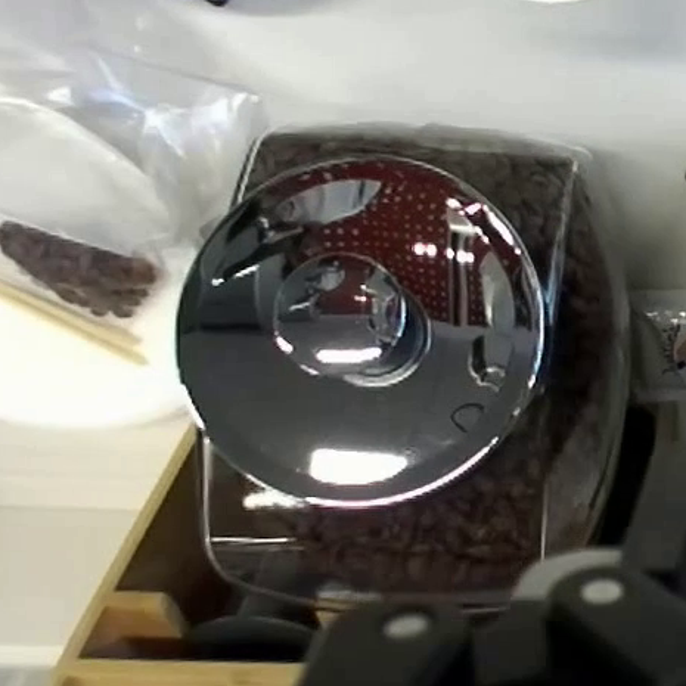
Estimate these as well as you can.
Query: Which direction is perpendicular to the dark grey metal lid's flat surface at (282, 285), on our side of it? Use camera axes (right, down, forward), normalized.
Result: x=-0.20, y=-0.16, z=-0.97
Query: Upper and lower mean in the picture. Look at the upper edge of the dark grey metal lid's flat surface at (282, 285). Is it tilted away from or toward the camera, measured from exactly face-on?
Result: Away from the camera.
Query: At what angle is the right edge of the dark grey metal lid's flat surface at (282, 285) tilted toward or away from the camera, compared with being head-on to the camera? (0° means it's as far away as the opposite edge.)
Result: 15° toward the camera.
